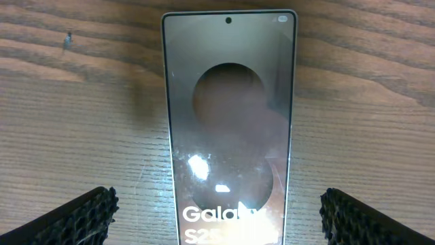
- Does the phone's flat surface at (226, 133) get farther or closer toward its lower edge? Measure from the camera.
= Farther.
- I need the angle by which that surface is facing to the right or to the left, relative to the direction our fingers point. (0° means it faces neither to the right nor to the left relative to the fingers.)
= To the right by 1°.
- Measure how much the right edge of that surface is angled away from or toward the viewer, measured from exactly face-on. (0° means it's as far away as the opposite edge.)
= Away from the viewer by 3°.
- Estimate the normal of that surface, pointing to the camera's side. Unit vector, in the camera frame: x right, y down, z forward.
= x=0.00, y=0.23, z=-0.97
